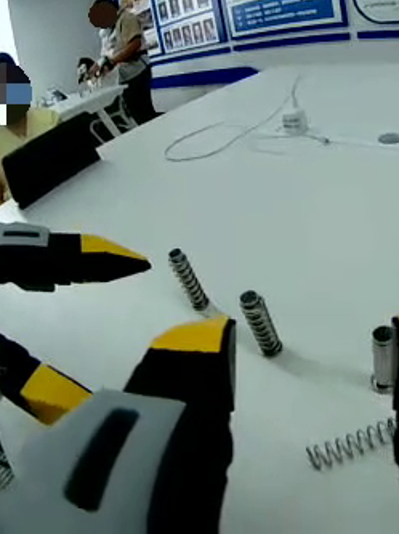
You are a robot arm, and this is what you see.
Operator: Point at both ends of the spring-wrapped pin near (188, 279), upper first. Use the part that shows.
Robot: (172, 249) and (204, 309)
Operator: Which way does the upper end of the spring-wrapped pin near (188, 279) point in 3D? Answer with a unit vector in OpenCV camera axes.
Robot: x=-0.33, y=-0.72, z=-0.60
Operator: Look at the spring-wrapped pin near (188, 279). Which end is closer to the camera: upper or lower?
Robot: upper
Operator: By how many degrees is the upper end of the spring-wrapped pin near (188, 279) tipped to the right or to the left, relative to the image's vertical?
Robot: 28° left
